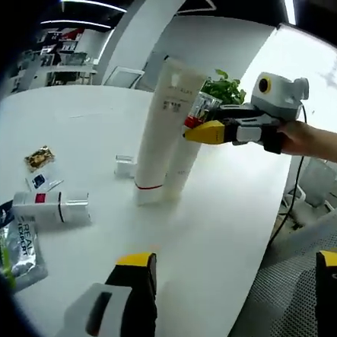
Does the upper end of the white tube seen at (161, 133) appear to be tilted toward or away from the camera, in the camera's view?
toward
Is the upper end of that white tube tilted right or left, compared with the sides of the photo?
right
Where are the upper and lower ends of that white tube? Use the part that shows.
(188, 64) and (145, 205)
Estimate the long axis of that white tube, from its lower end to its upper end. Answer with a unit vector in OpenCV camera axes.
(0.24, -0.85, -0.46)
